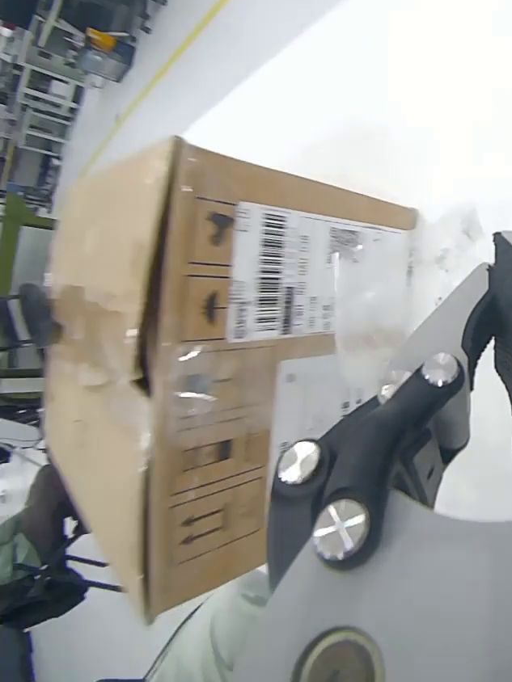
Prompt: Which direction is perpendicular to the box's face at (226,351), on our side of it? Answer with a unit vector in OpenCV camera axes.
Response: (0.42, 0.14, -0.90)

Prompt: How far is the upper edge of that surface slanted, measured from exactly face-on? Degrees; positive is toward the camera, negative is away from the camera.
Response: 10

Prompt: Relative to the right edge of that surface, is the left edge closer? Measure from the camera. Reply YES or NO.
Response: YES

